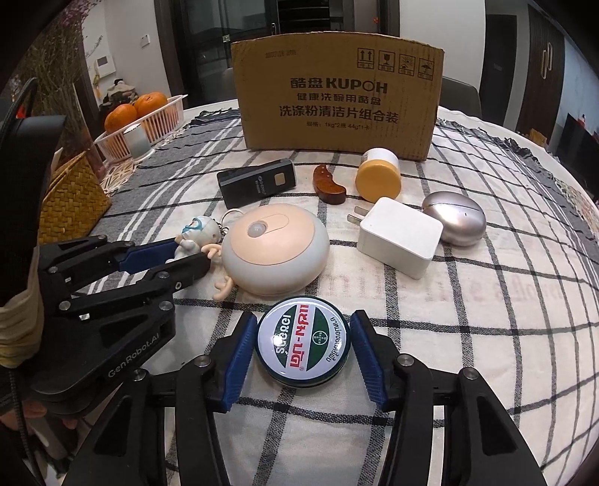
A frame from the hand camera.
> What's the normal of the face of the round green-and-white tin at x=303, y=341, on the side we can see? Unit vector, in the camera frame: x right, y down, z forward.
(-0.08, -0.67, -0.74)
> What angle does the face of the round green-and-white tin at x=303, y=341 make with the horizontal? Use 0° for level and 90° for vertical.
1°.
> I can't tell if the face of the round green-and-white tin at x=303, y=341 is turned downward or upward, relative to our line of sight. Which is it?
Up.
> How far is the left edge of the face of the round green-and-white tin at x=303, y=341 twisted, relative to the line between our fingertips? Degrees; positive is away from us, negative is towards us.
4
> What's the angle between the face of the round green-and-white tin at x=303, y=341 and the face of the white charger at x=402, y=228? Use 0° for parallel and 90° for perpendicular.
0°.
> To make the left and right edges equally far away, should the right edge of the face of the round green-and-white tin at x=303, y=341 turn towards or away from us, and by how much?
Turn it away from us by 4°.
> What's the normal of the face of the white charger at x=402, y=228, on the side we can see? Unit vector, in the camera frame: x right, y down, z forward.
(-0.08, -0.66, -0.74)
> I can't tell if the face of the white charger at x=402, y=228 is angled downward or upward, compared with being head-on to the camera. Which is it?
Up.
